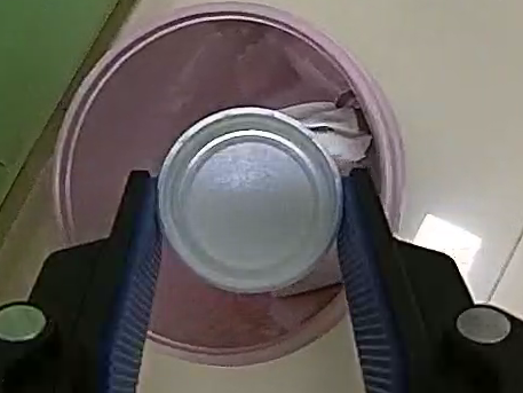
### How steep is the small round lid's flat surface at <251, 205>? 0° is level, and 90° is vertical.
11°

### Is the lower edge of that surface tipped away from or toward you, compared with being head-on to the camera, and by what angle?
Away by 6°

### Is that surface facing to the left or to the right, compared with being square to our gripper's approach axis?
Left

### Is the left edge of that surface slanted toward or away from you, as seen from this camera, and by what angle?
Away by 9°

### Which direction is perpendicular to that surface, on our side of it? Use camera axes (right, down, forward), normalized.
[-0.15, 0.09, -0.99]

